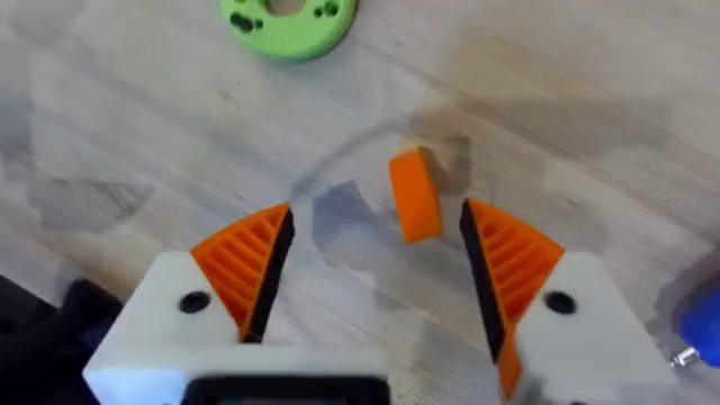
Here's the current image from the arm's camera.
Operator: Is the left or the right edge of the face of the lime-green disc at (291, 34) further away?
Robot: the left edge
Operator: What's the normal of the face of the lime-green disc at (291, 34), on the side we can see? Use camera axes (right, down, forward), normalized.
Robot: (-0.15, 0.23, -0.96)
